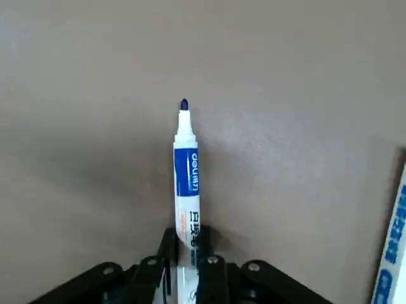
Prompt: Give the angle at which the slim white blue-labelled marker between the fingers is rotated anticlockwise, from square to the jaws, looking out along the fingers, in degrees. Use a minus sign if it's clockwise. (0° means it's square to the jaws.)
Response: 1

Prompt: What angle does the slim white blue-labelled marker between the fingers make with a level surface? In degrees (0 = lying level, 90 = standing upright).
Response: 1°

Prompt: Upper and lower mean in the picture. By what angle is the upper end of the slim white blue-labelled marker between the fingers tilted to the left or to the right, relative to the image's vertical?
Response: 1° left

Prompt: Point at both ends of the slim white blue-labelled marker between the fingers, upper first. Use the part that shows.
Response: (184, 99) and (189, 303)

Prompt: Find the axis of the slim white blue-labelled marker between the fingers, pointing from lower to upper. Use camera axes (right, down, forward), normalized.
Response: (-0.03, -1.00, 0.03)

